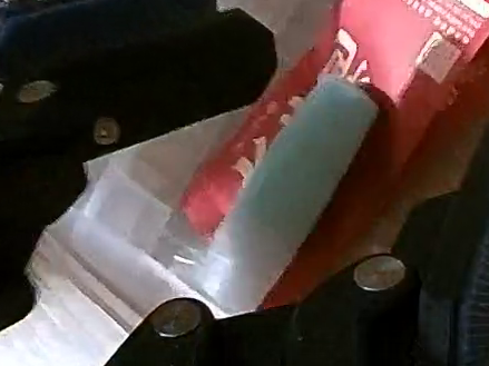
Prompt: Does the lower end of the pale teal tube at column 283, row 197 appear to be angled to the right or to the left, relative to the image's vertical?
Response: left

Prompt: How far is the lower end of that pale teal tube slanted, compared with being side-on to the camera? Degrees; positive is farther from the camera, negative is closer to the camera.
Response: 5

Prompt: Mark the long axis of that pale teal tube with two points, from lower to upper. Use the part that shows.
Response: column 214, row 310 and column 356, row 85

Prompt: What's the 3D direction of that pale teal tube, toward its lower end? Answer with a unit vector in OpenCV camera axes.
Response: [-0.56, 0.82, 0.09]

